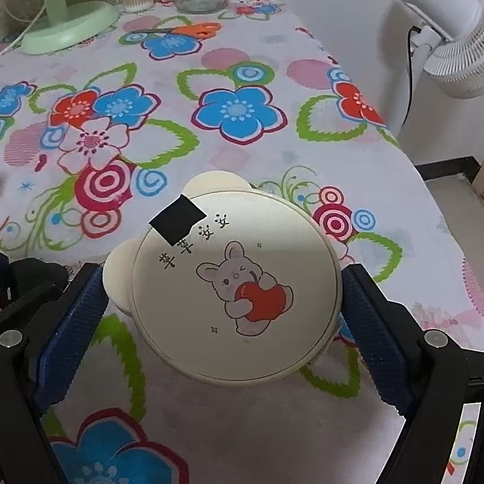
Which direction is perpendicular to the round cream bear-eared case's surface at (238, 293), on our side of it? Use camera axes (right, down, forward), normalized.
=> [0.05, -0.45, -0.89]
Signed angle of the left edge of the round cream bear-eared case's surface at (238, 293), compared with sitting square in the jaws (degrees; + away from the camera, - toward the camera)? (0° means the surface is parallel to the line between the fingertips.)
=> 0
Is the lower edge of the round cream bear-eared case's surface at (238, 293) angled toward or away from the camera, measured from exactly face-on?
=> Toward.
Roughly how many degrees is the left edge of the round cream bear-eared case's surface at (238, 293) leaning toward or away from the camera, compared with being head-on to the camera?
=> Toward by 3°.
